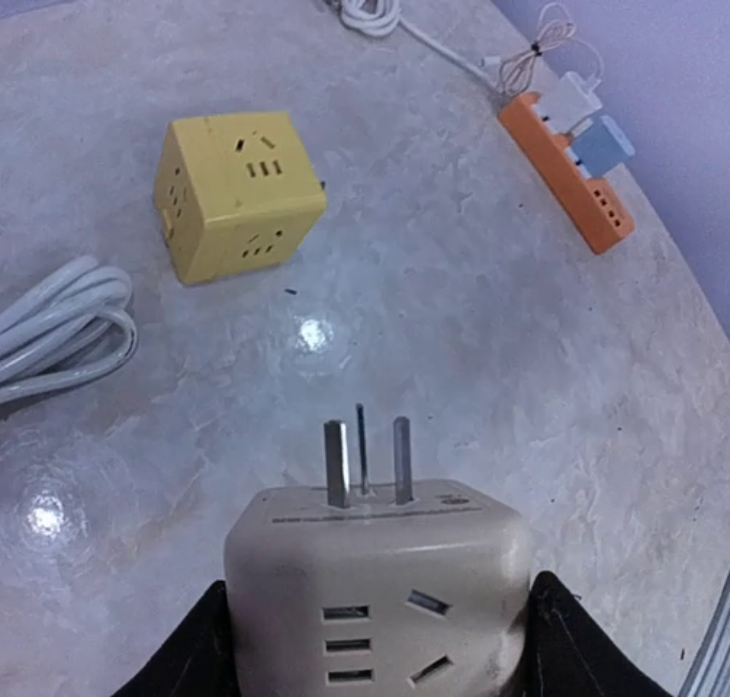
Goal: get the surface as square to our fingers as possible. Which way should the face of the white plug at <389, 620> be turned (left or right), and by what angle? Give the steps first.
Normal (right, down, forward): [0.08, -0.11, -0.99]
Fingers: [0.01, -0.44, 0.90]
Result: Turn it left by 7 degrees

